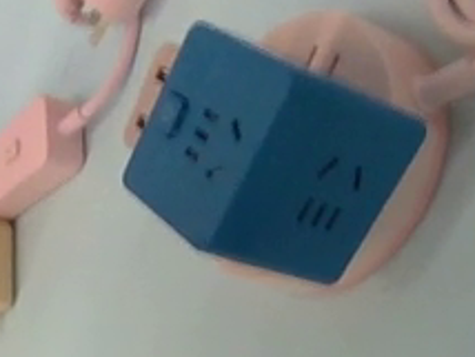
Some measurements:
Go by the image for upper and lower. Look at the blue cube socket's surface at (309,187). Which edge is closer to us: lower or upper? the upper edge
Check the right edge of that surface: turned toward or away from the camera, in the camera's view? away from the camera
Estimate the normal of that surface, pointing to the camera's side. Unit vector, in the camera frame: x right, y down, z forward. (0.56, 0.38, -0.74)
